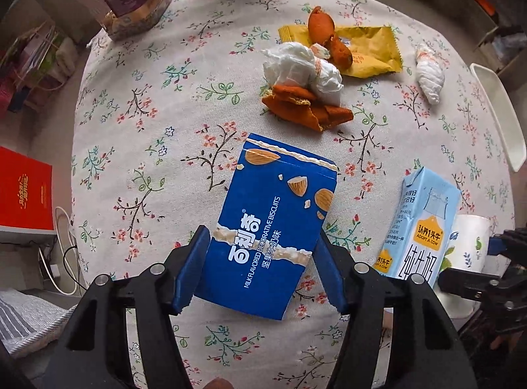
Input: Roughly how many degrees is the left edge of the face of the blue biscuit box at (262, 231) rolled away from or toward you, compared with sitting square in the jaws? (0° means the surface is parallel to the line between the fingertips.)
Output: 0 degrees
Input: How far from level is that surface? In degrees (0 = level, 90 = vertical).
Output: 7 degrees
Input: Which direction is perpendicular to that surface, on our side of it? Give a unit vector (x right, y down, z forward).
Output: x=0.03, y=0.00, z=-1.00
